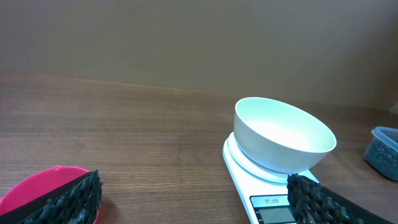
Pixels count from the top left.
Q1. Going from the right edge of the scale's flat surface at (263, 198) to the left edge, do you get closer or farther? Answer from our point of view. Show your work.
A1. Normal (right, down, forward): (0.19, -0.82, -0.54)
Result: Closer.

